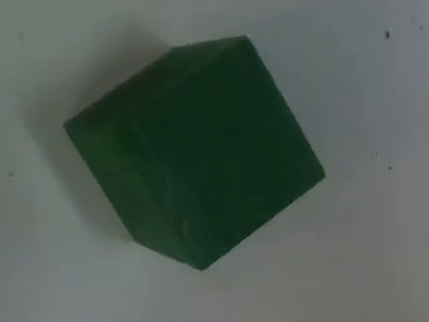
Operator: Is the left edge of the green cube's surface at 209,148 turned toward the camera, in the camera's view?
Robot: Yep.
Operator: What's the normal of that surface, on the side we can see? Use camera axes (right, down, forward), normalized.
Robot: [0.44, 0.01, -0.90]
